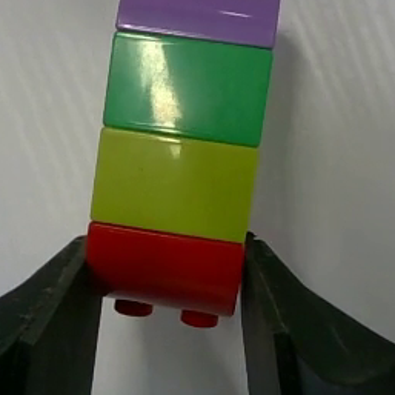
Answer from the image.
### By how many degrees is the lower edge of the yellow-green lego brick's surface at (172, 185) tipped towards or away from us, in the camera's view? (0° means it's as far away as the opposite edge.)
3° away

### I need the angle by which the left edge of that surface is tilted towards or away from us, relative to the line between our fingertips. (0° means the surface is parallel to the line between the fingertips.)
3° away

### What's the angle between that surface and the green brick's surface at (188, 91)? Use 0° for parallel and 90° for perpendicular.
2°

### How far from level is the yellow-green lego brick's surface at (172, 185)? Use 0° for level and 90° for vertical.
5°

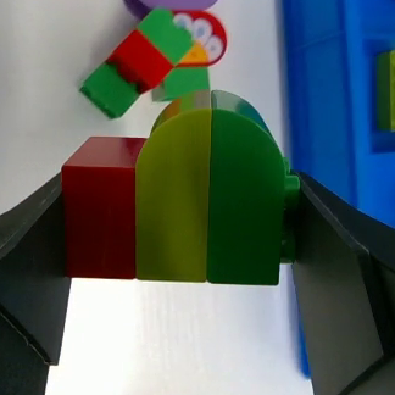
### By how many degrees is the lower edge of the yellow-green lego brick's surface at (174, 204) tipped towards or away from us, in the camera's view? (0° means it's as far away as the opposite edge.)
22° away

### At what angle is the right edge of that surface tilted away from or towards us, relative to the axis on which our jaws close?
4° towards

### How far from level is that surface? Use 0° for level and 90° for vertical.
28°

